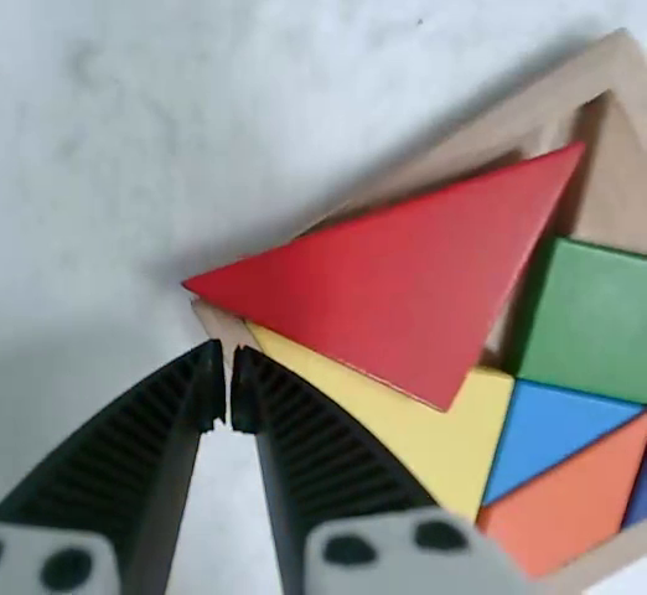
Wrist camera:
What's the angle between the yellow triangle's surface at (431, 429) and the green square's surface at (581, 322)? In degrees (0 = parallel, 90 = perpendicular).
3 deg
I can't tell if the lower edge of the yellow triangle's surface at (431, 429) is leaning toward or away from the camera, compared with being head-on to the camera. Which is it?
Away
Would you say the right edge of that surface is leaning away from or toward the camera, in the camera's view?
Away
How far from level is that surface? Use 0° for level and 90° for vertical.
0 deg
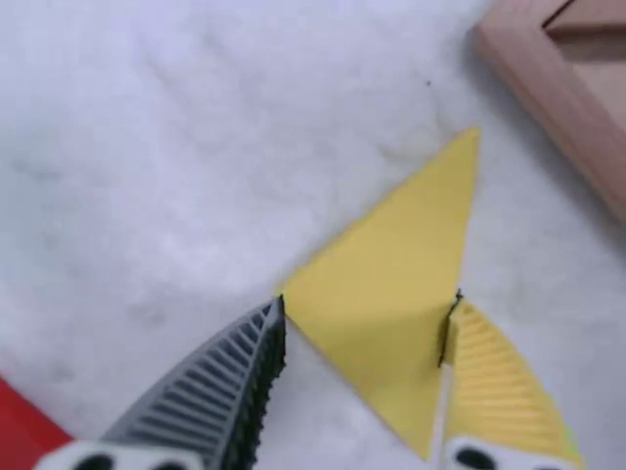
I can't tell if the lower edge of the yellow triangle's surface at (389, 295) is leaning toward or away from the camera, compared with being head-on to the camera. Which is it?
Away
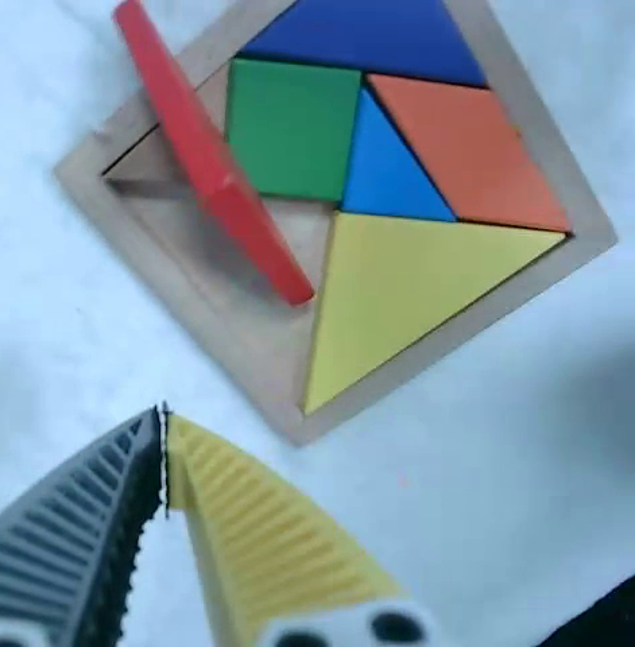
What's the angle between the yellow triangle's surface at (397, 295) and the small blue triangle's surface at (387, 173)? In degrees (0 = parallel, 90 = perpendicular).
4 deg
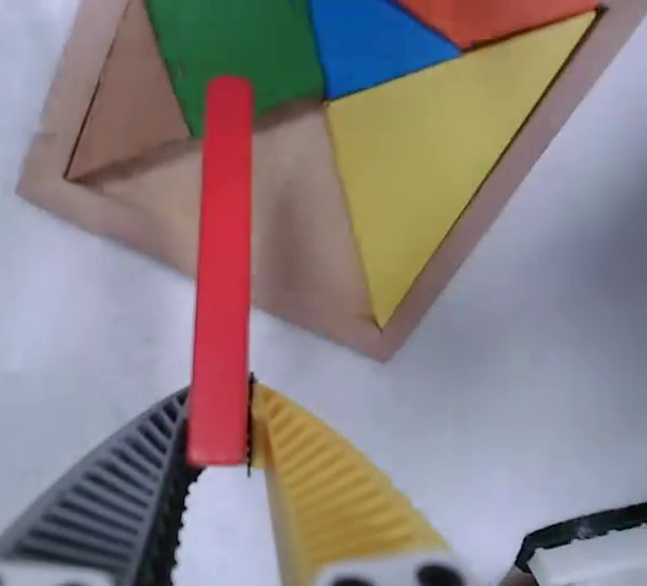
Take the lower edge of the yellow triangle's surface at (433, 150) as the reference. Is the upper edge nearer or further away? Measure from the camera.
Nearer
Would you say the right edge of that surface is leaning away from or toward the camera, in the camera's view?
Away
